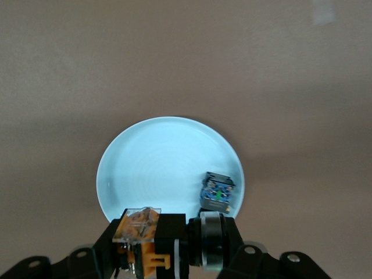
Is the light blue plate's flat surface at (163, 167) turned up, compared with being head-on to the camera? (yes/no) no
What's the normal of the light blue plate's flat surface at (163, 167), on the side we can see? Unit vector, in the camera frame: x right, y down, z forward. [0.02, 0.23, -0.97]
